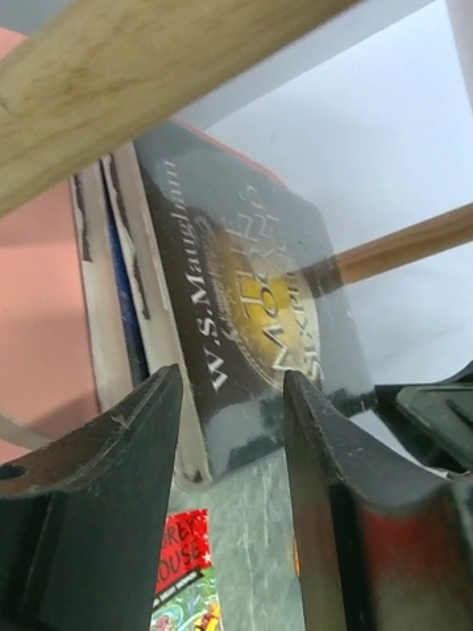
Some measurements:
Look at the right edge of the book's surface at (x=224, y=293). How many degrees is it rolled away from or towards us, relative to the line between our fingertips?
away by 56°
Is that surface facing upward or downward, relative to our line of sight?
up
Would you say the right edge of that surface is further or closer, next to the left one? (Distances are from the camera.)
further
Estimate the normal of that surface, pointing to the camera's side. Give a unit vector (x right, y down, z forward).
[0.81, -0.32, -0.49]
